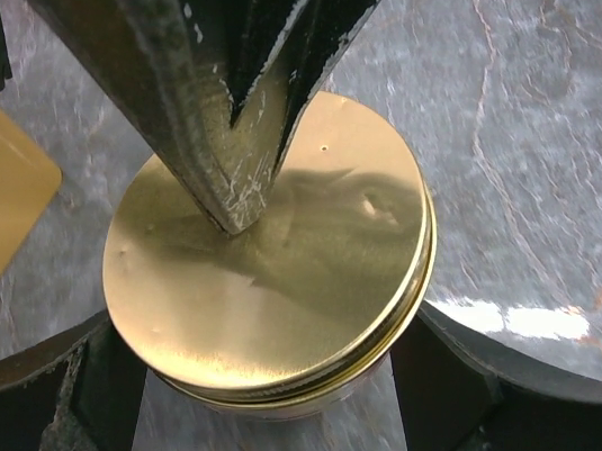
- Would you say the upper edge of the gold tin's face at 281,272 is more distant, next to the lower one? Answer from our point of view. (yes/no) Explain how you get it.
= Normal (right, down, forward): x=-0.20, y=-0.50, z=-0.84
Result: yes
